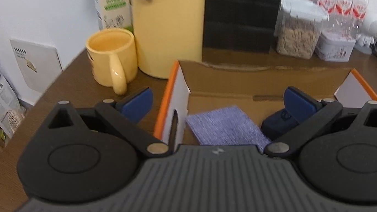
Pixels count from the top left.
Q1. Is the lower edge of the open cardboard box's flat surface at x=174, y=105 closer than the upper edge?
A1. Yes.

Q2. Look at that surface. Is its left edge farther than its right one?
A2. No.

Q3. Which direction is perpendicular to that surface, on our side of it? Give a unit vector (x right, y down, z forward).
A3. [0.96, -0.10, -0.26]

